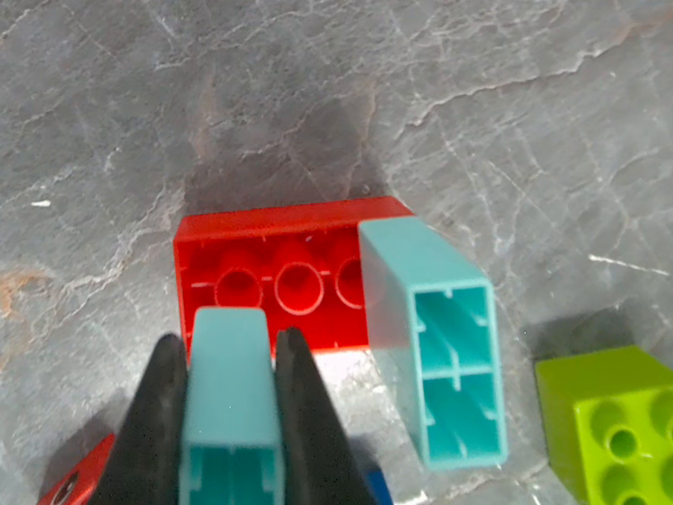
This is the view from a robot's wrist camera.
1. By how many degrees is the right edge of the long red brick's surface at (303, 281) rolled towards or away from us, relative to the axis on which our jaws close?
2° towards us
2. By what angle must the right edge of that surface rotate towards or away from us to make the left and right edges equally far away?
turn it 6° towards us
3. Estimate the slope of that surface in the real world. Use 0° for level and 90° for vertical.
7°
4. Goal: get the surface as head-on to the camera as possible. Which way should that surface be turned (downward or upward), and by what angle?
turn it 16° upward
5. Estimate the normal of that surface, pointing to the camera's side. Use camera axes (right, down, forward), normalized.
x=0.17, y=0.22, z=-0.96
